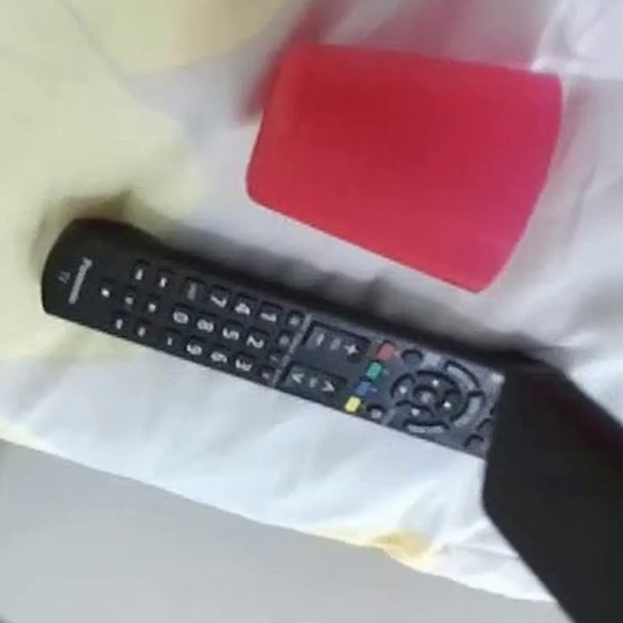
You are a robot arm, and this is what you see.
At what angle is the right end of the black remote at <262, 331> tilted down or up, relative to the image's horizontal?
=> down by 20 degrees
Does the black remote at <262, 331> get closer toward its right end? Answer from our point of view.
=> nope
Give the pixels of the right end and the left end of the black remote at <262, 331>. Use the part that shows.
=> <499, 419> and <48, 252>
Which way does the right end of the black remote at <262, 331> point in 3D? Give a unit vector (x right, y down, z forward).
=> [0.91, 0.35, 0.22]
